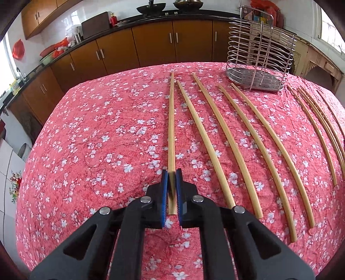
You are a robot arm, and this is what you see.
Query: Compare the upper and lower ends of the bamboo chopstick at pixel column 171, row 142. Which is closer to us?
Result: lower
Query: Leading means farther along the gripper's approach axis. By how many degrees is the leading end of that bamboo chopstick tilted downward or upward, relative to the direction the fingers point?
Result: 37 degrees up
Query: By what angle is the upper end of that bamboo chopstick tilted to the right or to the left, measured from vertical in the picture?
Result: 0 degrees
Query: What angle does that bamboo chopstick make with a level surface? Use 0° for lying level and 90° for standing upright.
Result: 1 degree
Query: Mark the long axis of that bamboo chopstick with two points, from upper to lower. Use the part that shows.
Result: column 171, row 70 and column 171, row 214
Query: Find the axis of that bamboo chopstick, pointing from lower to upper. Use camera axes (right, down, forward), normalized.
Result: (0.00, -0.80, 0.61)
